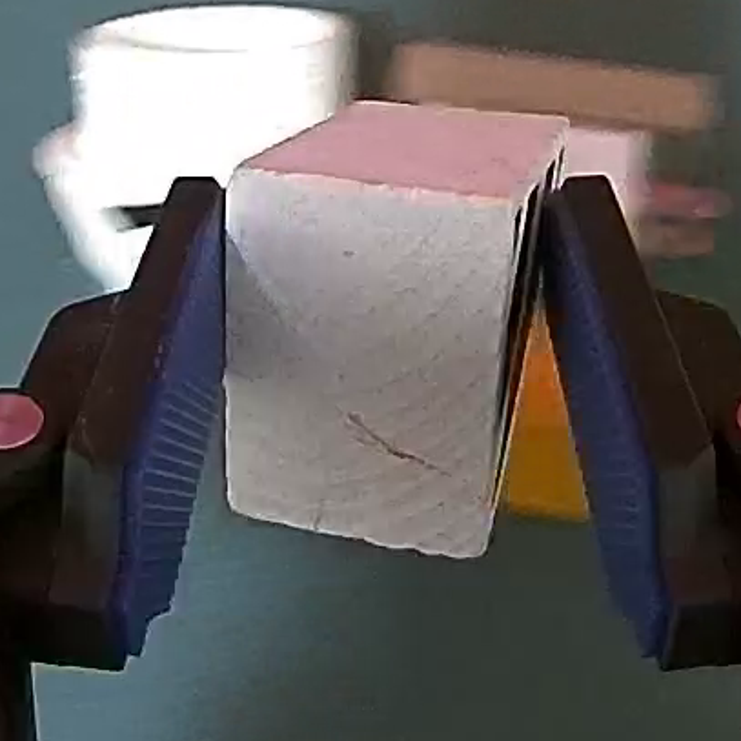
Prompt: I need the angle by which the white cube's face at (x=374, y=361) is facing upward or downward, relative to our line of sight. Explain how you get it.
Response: Normal (right, down, forward): x=-0.32, y=0.45, z=-0.83
Result: down by 28 degrees

